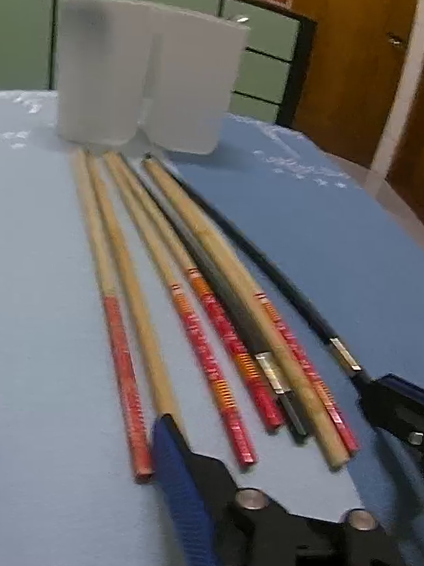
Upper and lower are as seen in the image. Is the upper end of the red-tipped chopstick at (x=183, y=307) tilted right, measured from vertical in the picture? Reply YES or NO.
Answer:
NO
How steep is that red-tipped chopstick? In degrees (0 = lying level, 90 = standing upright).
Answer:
1 deg
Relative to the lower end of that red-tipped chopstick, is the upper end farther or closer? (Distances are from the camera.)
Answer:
farther
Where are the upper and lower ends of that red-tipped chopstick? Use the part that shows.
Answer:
(x=104, y=154) and (x=248, y=467)
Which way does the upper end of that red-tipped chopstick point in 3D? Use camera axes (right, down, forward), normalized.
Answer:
[-0.38, -0.66, 0.65]
